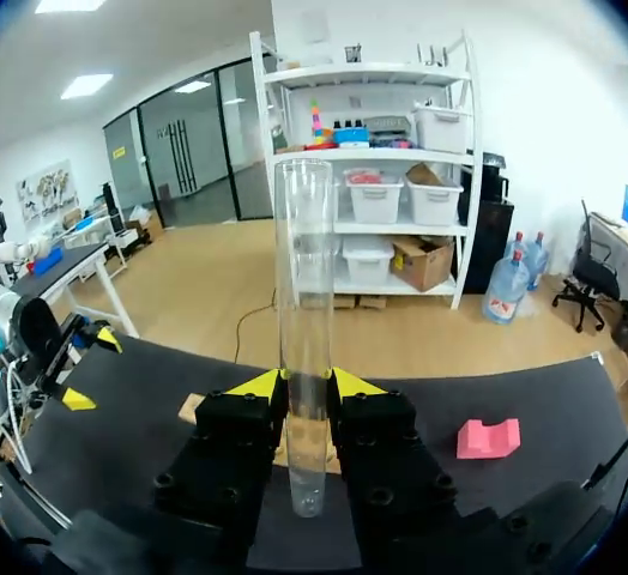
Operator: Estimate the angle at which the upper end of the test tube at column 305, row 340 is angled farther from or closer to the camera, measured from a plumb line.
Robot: 32° farther
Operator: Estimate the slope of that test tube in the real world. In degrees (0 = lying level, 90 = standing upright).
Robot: 57°
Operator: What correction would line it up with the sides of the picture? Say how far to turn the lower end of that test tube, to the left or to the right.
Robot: turn it 1° left
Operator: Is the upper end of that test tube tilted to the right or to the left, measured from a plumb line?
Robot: right
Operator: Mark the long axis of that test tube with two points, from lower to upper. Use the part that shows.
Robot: column 309, row 516 and column 304, row 159
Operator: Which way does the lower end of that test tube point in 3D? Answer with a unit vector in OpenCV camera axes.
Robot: (0.01, 1.00, 0.02)
